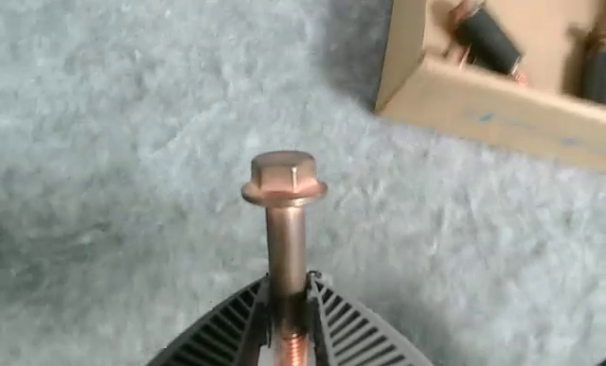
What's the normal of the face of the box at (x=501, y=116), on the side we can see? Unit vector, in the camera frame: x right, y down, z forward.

[-0.20, 0.94, -0.27]

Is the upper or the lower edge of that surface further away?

Lower

